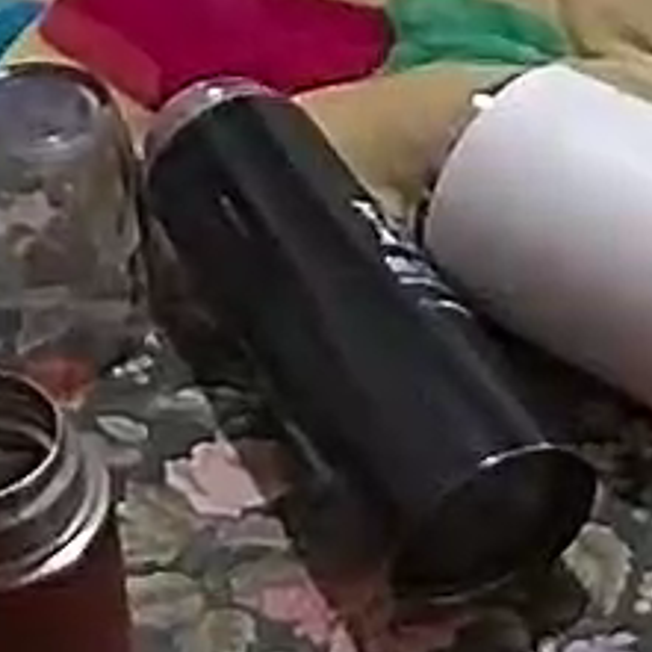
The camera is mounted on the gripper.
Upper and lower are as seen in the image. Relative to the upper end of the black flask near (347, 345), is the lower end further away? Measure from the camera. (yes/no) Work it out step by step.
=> Ends: lower (523, 580); upper (174, 104)
Axis, upper to lower (right, down, forward): x=0.42, y=0.60, z=-0.67
Result: No.
